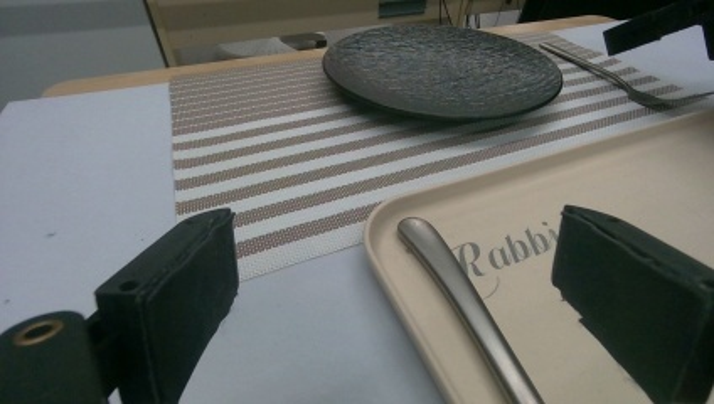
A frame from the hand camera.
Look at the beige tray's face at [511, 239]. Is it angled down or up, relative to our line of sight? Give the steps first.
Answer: Normal (right, down, forward): [0.02, -0.74, -0.67]
Result: Up.
